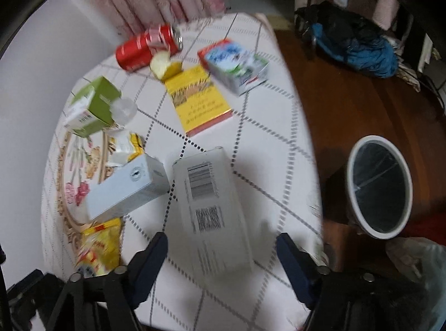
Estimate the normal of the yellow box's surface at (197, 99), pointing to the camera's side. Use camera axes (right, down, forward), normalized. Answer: [-0.18, -0.29, -0.94]
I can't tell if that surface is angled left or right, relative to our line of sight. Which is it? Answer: Left.
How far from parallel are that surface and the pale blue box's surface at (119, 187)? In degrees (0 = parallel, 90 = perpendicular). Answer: 0 deg.
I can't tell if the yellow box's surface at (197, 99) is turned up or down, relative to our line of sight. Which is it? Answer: Up.
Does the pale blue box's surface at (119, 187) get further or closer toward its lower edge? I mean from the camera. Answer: Closer.
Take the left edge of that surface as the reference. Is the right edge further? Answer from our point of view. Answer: No.
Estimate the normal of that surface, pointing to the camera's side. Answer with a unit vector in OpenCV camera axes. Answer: [-0.19, -0.30, -0.94]
